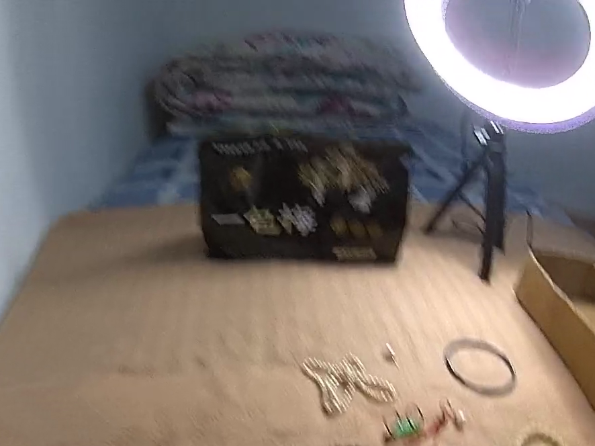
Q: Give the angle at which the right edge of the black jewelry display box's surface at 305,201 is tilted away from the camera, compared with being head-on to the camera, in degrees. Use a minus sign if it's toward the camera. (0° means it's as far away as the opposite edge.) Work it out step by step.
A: Normal (right, down, forward): (0.01, 0.19, -0.98)
Result: 1
